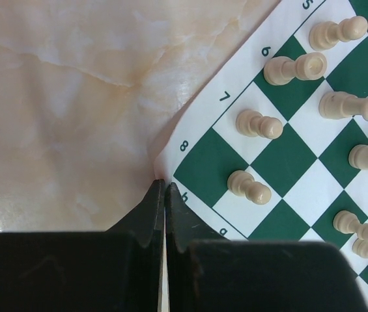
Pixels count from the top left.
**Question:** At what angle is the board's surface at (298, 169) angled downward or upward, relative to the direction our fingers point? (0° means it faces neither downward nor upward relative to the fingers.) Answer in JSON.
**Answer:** {"direction": "up", "degrees": 37}

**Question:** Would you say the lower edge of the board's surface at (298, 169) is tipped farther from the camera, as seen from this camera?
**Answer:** yes

